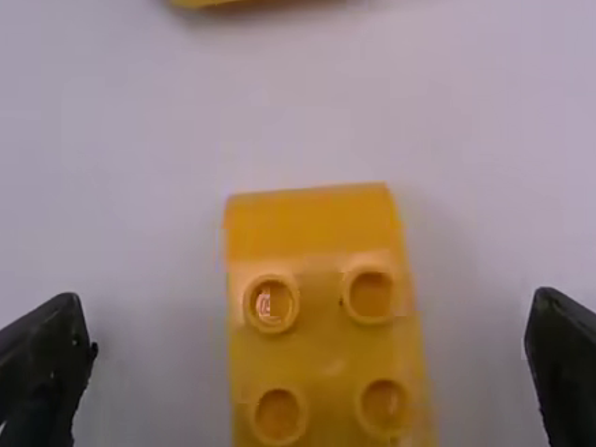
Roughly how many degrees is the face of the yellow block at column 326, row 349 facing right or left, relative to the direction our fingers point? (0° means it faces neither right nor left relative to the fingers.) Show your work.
Normal (right, down, forward): x=-0.01, y=-0.16, z=-0.99
Fingers: x=0.02, y=-0.59, z=0.81
Result: 1° right
